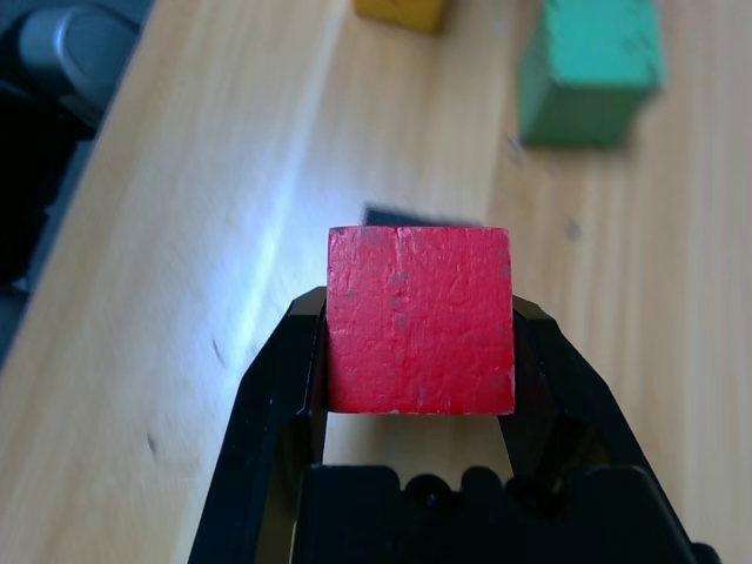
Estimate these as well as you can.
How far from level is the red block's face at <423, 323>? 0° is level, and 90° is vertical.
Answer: 5 degrees
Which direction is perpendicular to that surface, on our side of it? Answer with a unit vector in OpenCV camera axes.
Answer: [-0.02, -0.17, -0.98]
